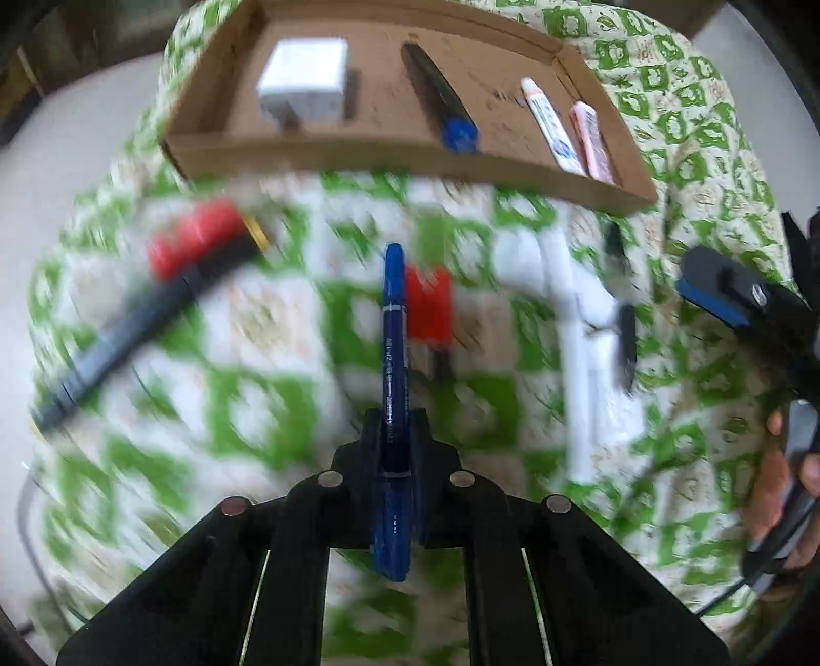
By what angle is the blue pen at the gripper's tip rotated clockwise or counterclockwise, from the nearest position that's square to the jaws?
1° counterclockwise

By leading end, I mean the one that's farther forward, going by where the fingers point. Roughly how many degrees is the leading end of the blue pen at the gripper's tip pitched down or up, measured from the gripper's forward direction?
59° up

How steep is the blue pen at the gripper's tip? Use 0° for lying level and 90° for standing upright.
5°

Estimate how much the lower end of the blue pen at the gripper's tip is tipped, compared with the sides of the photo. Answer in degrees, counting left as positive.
-1

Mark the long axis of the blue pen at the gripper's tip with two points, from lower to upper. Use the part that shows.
column 397, row 581 and column 393, row 243

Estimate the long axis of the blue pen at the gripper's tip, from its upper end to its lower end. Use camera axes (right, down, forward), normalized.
(0.02, 0.96, -0.28)

